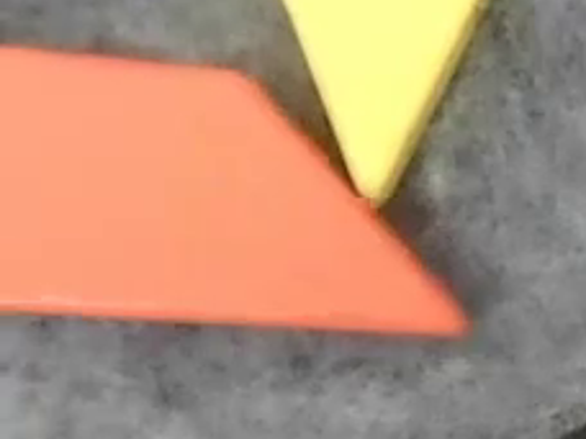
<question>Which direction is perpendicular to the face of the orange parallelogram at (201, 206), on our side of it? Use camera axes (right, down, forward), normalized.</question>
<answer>x=-0.11, y=-0.05, z=-0.99</answer>
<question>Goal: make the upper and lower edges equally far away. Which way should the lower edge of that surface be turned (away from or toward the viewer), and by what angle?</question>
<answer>Turn it 4 degrees away from the viewer.</answer>
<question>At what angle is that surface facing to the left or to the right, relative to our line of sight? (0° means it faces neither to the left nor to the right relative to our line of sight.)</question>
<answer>10 degrees left.</answer>
